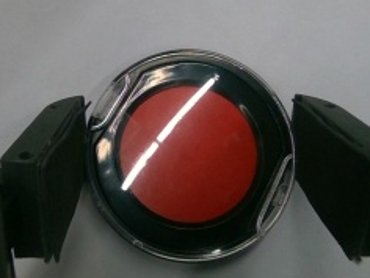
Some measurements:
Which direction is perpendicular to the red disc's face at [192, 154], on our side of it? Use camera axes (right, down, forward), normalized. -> x=0.10, y=-0.23, z=-0.97
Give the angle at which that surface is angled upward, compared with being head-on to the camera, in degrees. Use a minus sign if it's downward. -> 11
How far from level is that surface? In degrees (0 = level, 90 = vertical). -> 1°
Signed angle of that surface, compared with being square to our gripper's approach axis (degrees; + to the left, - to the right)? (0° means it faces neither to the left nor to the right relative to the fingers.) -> -1
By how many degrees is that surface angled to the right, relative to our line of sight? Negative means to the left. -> 7
